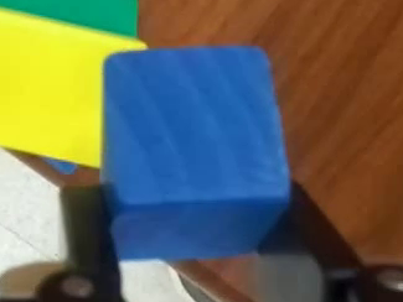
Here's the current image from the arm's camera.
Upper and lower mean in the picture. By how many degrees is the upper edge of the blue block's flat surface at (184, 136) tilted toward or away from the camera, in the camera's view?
away by 29°

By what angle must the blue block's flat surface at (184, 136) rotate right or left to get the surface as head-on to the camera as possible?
turn it left by 6°

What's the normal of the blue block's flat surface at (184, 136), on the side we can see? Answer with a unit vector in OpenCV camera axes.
[0.10, -0.48, -0.87]

